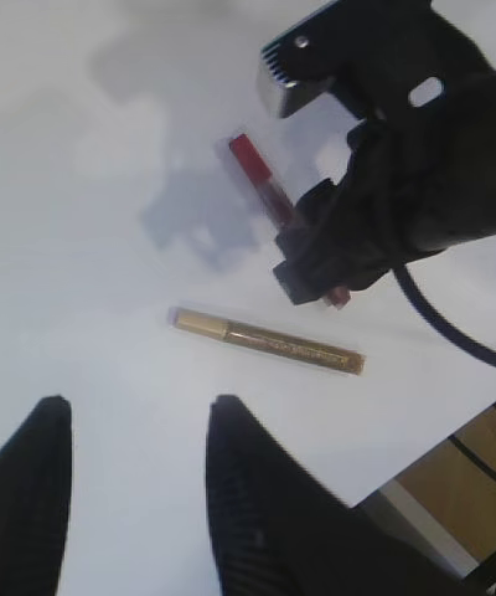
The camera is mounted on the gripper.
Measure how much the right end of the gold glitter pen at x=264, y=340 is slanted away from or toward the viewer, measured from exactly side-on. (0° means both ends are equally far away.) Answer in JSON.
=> {"direction": "away", "degrees": 21}
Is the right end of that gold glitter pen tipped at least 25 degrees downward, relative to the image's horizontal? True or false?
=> False
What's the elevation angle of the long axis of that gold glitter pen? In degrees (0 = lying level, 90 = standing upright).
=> 1 degree
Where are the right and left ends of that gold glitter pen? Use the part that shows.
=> x=363, y=366 and x=174, y=317
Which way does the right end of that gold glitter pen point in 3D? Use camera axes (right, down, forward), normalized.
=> [0.92, 0.24, 0.32]
